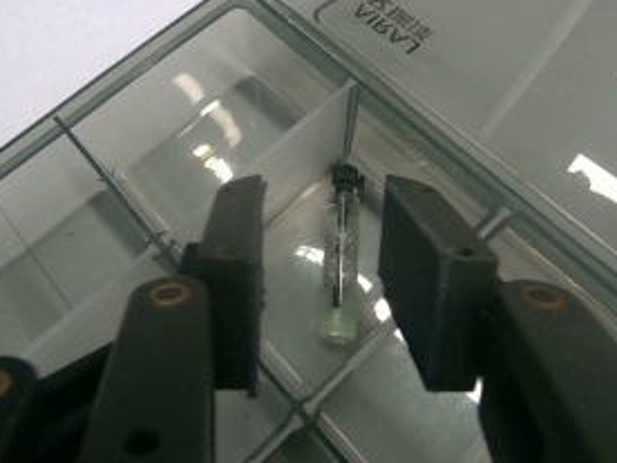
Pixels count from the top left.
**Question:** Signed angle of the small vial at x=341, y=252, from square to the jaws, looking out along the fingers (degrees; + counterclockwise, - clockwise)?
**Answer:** -7

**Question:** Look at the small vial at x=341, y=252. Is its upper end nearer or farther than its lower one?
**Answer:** Farther

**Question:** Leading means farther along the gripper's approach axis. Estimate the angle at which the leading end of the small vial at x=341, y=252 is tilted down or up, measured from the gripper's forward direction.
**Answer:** 52 degrees up

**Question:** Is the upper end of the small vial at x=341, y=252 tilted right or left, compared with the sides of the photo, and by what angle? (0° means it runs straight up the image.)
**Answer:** 3 degrees right

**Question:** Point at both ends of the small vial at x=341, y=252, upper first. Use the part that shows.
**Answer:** x=346, y=166 and x=336, y=342

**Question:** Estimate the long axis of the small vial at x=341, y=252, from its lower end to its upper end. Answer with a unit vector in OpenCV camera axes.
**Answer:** x=0.08, y=-0.96, z=0.28

